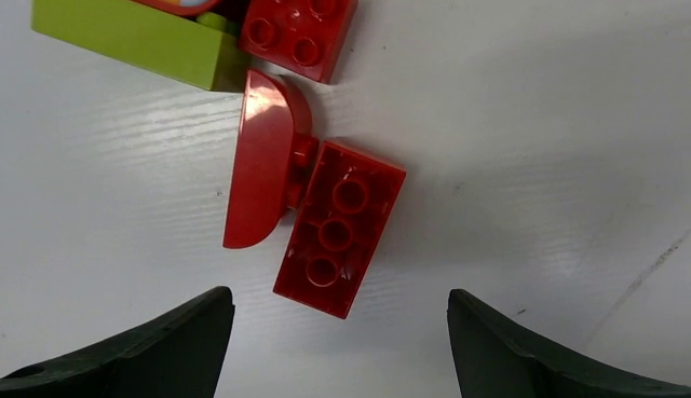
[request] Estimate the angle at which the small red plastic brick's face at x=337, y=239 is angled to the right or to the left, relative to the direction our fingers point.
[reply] 6° to the left
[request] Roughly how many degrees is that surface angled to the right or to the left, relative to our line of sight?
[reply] 9° to the left
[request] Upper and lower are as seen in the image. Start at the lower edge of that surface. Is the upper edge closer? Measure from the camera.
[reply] Yep
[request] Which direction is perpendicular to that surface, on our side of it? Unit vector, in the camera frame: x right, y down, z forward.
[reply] (-0.13, 0.22, -0.97)
